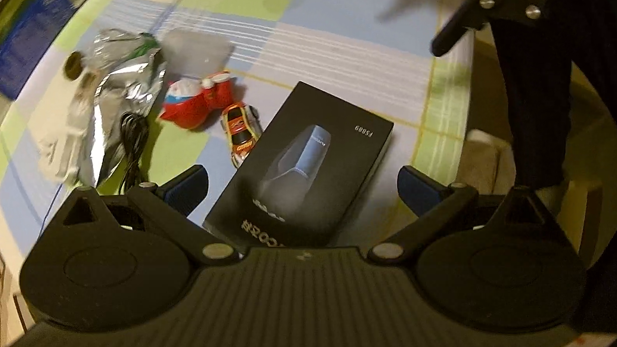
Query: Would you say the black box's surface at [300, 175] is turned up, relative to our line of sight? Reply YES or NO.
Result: YES
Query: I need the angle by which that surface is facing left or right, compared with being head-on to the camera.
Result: left by 9°
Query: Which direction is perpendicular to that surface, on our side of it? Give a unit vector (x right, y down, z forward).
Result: (-0.13, -0.24, -0.96)
